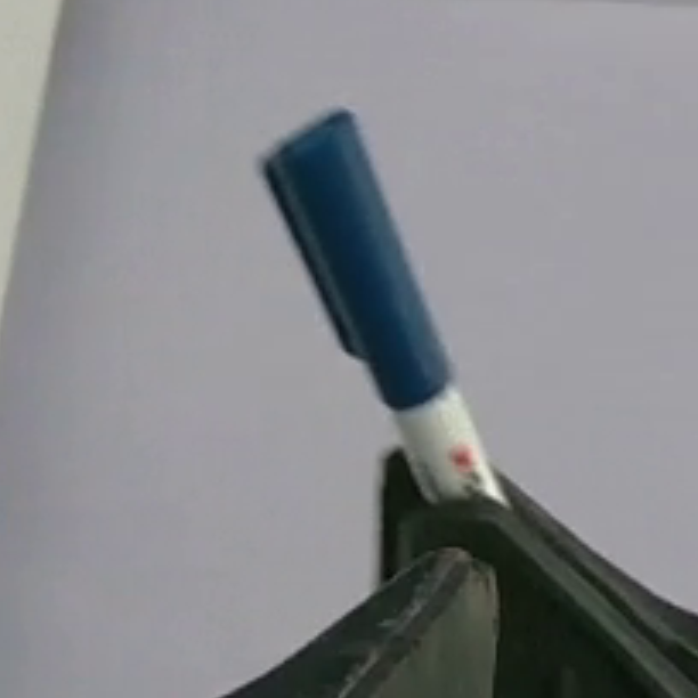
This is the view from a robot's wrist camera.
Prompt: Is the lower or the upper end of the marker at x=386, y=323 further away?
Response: lower

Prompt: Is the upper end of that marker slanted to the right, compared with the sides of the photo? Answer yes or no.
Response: no

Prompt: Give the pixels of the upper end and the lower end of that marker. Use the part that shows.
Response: x=296, y=126 and x=472, y=512

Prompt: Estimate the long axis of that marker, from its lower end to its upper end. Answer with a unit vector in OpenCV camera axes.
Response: [-0.37, -0.81, -0.46]

